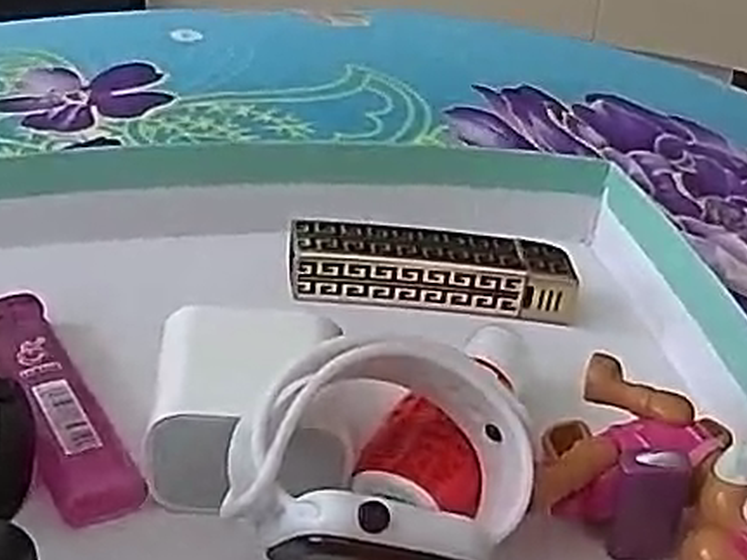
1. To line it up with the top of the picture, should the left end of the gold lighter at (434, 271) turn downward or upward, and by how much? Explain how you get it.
Ends: left (288, 260); right (579, 288)
Result: turn it downward by 6 deg
